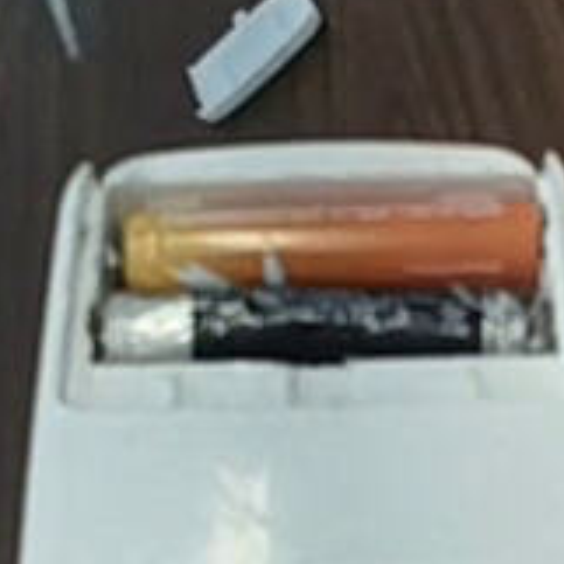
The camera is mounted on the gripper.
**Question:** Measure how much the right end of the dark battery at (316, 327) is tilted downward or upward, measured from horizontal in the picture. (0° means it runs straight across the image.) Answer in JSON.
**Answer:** {"direction": "none", "degrees": 0}

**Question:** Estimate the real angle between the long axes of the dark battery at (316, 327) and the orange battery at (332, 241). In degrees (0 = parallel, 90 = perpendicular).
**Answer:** 1 degree

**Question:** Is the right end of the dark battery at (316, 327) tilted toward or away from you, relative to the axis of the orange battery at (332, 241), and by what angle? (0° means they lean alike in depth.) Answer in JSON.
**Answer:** {"direction": "none", "degrees": 0}

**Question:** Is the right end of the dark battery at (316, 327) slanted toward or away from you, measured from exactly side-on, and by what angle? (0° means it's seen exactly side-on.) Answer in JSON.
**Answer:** {"direction": "toward", "degrees": 2}

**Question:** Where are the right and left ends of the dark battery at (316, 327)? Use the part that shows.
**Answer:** (534, 326) and (99, 327)

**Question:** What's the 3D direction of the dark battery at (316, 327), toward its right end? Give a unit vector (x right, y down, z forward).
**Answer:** (1.00, 0.00, -0.06)

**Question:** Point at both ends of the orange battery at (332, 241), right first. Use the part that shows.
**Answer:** (541, 242) and (123, 240)

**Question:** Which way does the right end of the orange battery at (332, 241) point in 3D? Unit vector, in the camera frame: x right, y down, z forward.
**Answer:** (1.00, 0.00, -0.06)

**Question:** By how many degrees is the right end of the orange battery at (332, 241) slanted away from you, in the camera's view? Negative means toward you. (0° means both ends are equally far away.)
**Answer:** -1

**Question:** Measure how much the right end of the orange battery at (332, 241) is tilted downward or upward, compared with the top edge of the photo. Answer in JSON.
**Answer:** {"direction": "none", "degrees": 0}

